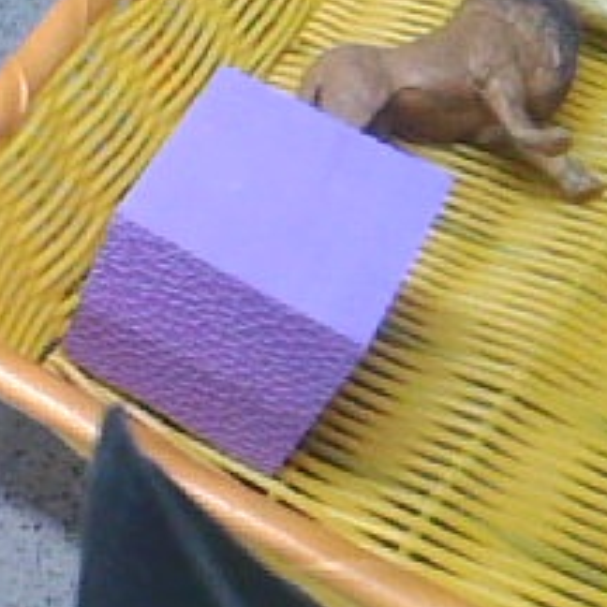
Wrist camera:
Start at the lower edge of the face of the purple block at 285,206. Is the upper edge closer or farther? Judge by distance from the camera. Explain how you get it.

Normal (right, down, forward): [0.32, -0.56, -0.76]
Result: farther

